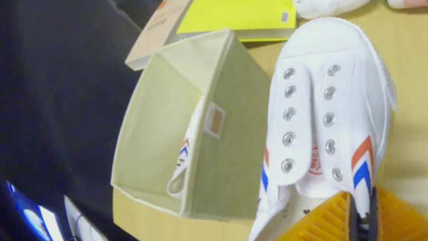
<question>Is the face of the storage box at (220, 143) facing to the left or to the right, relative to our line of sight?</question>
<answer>Right</answer>
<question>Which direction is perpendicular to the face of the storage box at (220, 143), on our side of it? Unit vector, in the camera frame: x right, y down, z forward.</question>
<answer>[0.70, -0.04, -0.71]</answer>
